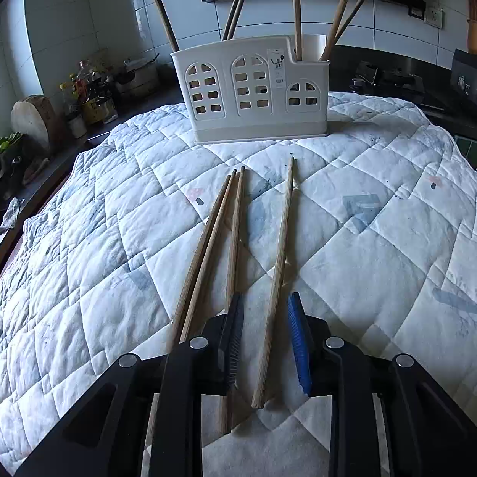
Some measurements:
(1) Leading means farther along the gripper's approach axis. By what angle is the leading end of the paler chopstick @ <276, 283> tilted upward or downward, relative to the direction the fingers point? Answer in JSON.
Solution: {"direction": "up", "degrees": 37}
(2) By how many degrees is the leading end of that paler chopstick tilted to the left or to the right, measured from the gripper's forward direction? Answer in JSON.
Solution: {"direction": "right", "degrees": 11}
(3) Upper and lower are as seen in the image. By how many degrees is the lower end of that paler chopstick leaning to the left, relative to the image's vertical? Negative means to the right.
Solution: 8
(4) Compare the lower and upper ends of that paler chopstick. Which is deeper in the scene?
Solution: the upper end
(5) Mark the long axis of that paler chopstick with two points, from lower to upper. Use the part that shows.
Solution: <256, 408> and <292, 157>
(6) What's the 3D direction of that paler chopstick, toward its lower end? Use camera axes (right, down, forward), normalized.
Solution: (-0.22, 0.77, -0.60)
